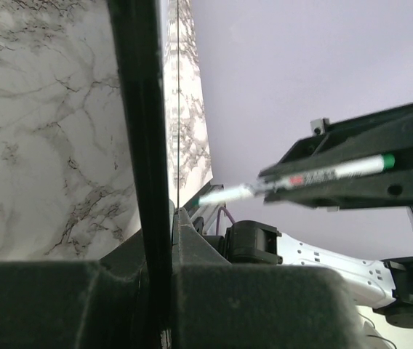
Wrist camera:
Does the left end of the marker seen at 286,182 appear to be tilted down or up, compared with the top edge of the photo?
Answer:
Down.
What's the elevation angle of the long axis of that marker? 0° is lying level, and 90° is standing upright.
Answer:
75°.
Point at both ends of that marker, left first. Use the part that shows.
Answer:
197,201 and 395,160
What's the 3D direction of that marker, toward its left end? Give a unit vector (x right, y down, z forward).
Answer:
x=-0.98, y=0.21, z=0.05
